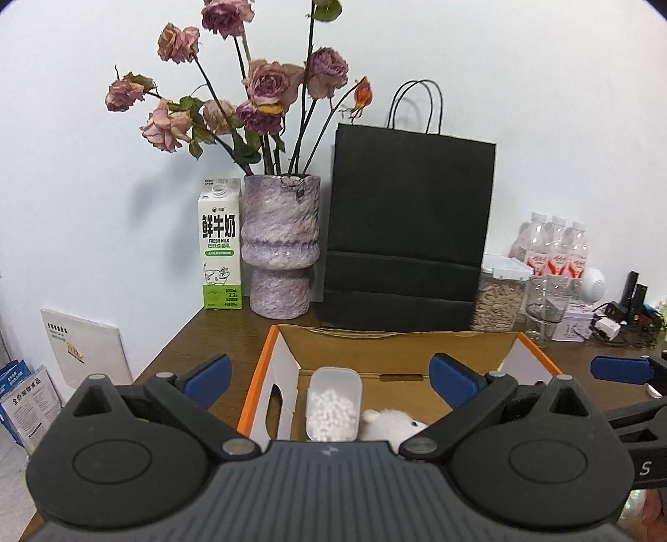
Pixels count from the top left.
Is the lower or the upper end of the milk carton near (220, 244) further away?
the lower end
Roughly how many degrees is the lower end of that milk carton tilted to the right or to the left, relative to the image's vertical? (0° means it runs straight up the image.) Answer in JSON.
{"direction": "right", "degrees": 2}
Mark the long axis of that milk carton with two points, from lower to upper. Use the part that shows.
(223, 309) and (219, 179)
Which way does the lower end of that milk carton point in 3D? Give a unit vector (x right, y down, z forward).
[-0.06, 0.96, 0.29]
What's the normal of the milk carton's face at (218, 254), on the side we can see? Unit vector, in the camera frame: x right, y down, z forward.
[0.18, 0.30, -0.94]
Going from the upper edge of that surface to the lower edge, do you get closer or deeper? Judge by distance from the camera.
deeper
